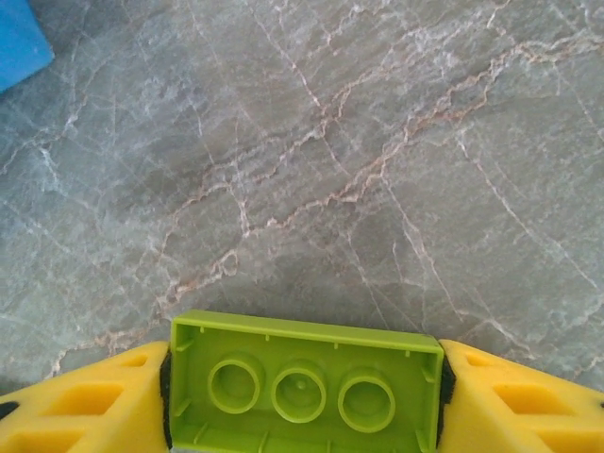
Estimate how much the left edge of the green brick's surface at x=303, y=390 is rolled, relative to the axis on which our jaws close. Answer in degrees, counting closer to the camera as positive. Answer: -7
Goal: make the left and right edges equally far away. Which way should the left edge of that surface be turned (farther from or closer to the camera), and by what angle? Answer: Turn it closer to the camera by 8°.
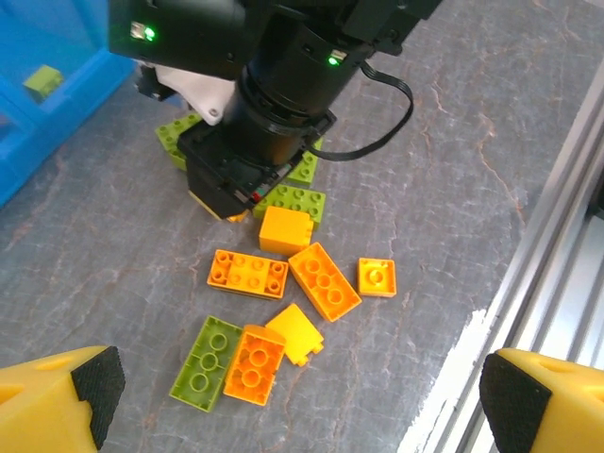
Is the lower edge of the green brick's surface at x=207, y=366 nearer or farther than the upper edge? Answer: Nearer.
